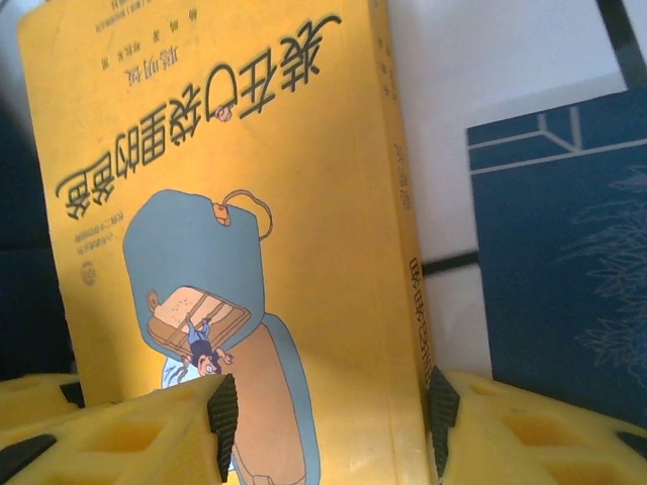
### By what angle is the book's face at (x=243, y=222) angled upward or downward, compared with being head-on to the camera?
1° down

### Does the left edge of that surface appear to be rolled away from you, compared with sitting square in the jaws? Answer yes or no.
yes

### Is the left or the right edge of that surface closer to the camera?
right

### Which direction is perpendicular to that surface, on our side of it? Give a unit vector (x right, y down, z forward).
(-0.47, 0.05, -0.88)

